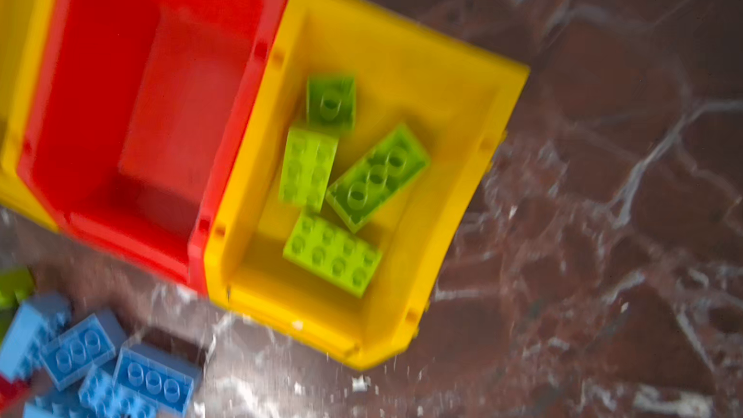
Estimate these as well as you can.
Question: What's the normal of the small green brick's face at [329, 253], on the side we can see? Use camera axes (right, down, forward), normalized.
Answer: (0.18, 0.02, -0.98)

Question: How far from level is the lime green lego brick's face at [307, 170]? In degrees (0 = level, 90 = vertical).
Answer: 25°

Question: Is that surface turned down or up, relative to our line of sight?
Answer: down

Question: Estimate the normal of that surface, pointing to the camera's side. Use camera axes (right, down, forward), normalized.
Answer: (0.00, 0.43, -0.90)

